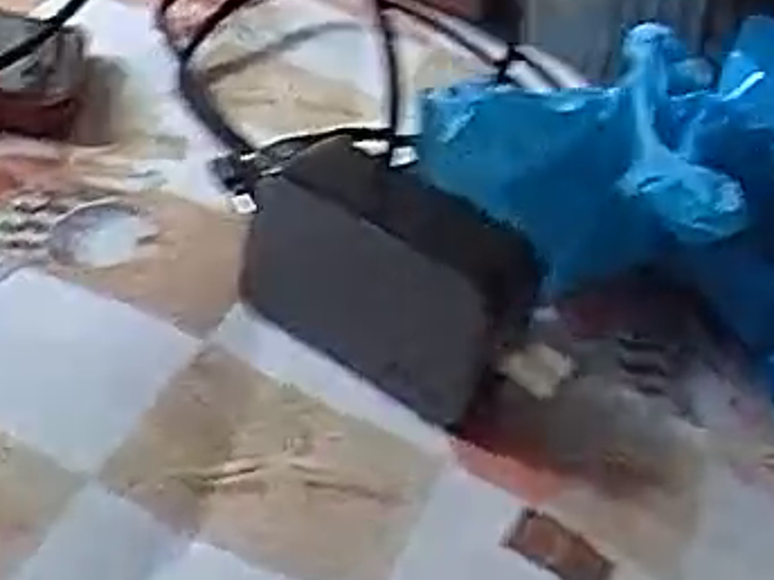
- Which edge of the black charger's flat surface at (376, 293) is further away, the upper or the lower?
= the lower edge
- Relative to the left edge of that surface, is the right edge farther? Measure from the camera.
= no
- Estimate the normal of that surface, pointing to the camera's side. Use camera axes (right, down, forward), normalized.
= x=-0.43, y=0.25, z=-0.87
